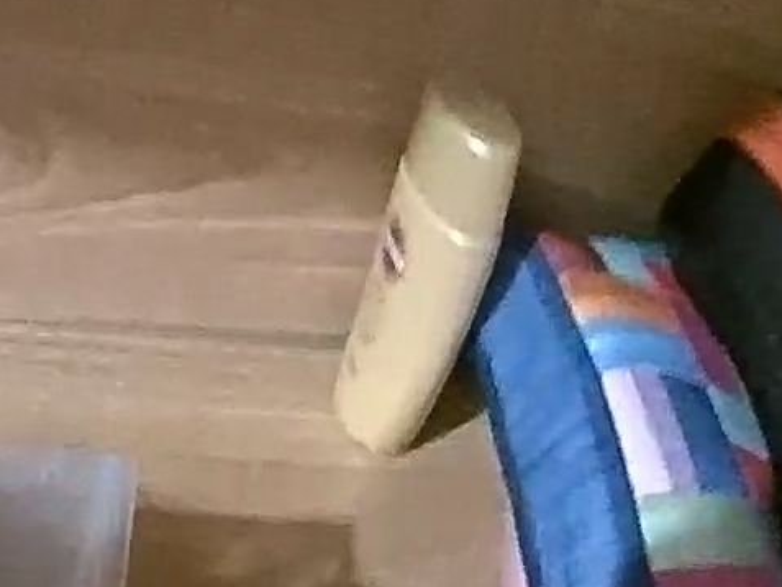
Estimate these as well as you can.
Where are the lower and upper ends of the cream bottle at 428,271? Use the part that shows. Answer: 364,445 and 477,92
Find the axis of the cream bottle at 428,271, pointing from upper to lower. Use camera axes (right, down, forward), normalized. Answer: (-0.27, 0.78, 0.56)
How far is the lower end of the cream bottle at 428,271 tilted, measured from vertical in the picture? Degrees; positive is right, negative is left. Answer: -18
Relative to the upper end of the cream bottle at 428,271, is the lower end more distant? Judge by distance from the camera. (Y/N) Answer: Y
